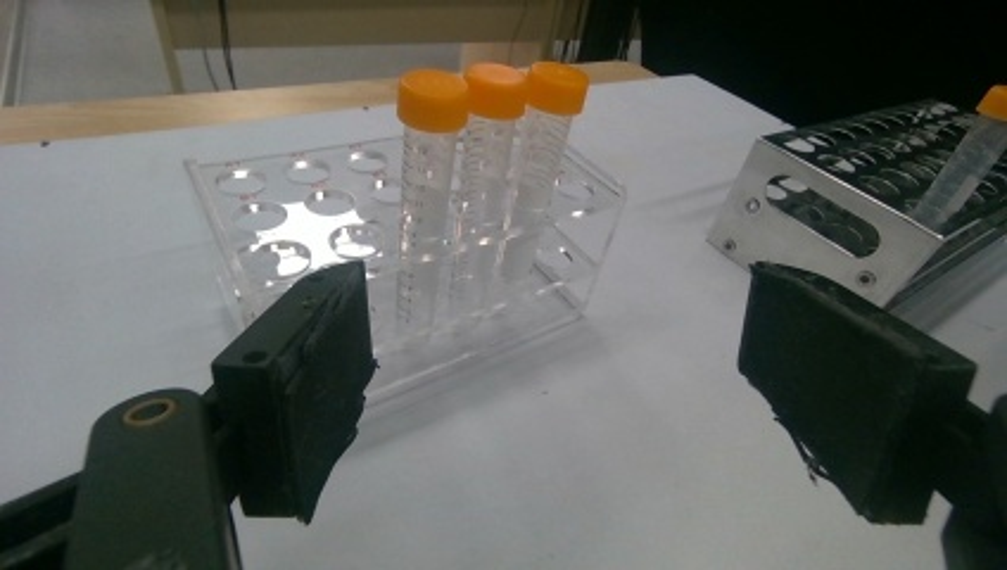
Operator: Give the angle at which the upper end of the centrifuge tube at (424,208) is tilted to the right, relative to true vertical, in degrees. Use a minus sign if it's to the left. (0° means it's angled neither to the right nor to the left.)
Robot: 2
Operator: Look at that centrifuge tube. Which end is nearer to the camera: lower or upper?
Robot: Upper
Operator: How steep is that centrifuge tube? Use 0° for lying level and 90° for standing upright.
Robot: 88 deg
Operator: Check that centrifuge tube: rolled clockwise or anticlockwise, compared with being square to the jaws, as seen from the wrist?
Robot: Clockwise
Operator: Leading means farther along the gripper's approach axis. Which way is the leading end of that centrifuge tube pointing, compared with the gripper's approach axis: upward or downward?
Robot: Down
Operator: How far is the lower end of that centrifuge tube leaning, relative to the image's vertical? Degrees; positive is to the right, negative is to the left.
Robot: -6
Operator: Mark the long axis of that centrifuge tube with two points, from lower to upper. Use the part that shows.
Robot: (410,338) and (439,70)
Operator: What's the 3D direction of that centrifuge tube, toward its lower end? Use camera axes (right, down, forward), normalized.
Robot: x=-0.19, y=0.74, z=0.64
